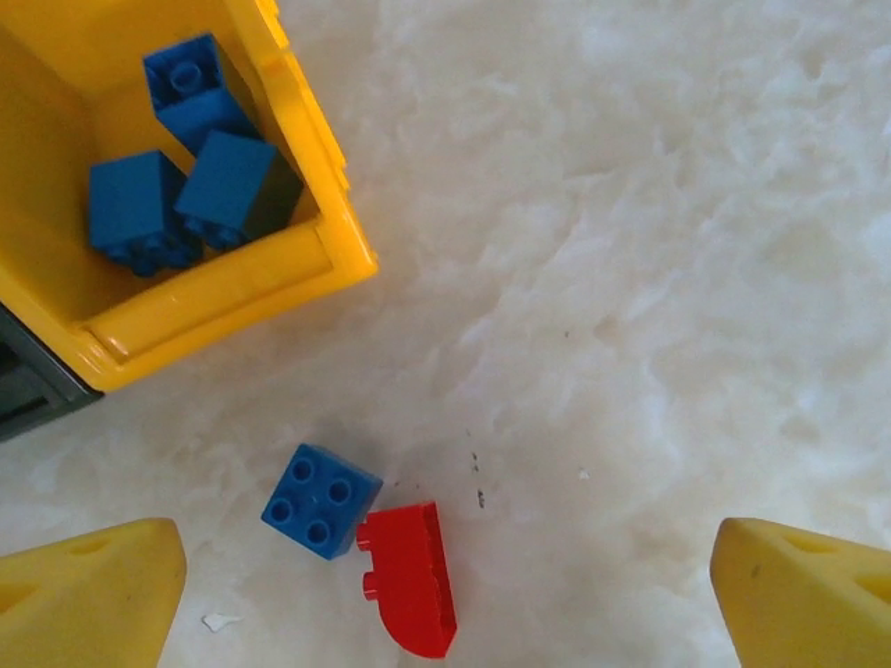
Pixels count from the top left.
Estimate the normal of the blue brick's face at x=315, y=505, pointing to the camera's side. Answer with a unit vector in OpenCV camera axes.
[-0.08, -0.25, -0.97]
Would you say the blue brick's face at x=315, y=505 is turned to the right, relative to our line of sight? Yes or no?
No
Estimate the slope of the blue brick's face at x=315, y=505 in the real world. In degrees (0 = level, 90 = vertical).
3 degrees
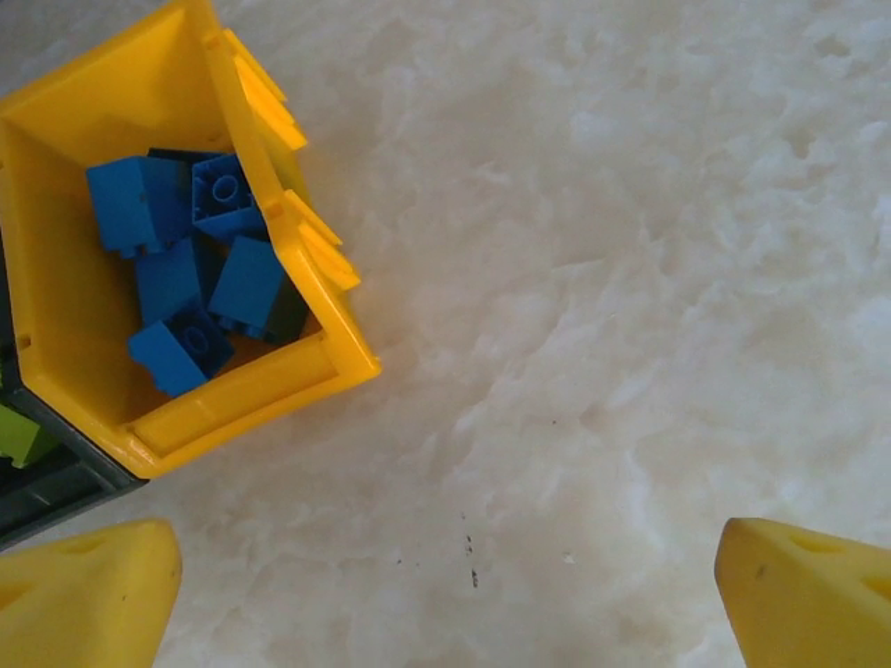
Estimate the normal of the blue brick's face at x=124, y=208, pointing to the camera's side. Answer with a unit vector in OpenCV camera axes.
[-0.21, 0.17, -0.96]
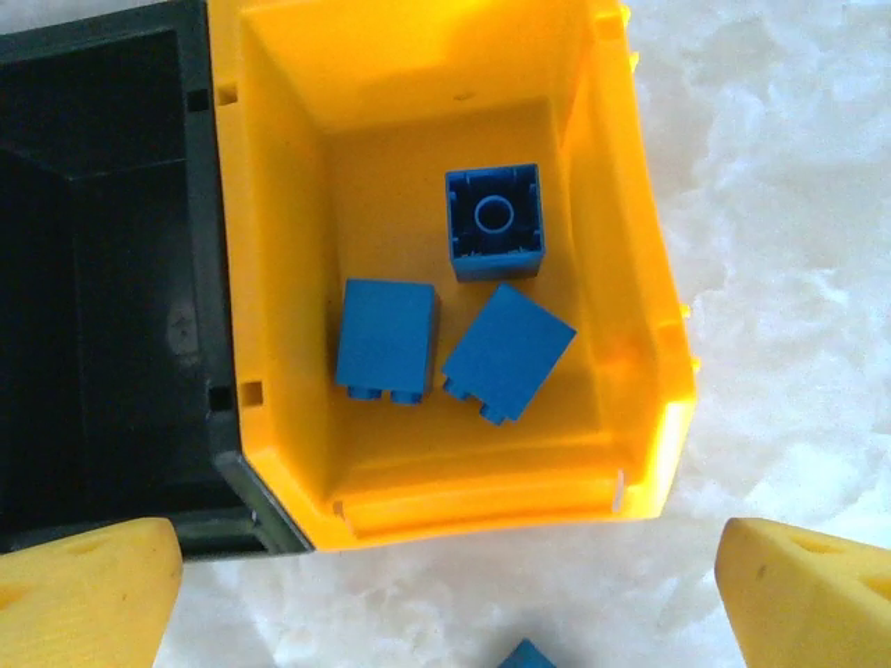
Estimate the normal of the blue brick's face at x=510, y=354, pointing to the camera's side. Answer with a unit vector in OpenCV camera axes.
[-0.06, -0.11, -0.99]
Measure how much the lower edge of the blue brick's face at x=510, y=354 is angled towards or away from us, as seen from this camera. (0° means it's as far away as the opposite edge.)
Towards by 4 degrees
